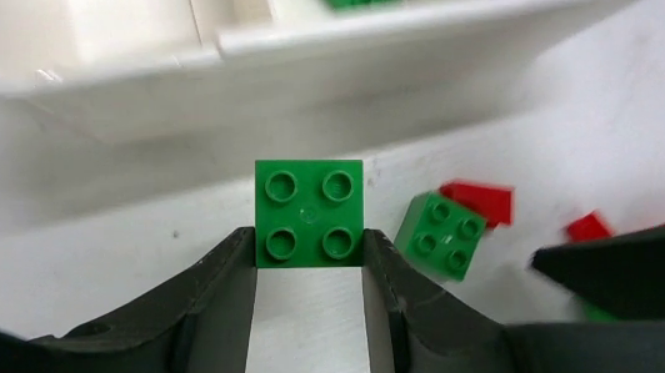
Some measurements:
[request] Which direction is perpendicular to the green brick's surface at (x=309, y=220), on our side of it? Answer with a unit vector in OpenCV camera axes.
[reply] [0.01, -0.09, -1.00]
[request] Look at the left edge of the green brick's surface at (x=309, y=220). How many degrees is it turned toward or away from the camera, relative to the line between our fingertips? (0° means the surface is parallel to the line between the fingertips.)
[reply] toward by 1 degree
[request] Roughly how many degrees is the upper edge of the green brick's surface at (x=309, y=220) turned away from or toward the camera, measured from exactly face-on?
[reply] away by 1 degree
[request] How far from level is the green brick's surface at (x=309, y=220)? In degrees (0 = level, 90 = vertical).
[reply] 13 degrees
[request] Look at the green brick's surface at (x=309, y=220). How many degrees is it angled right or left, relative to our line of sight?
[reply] left by 2 degrees
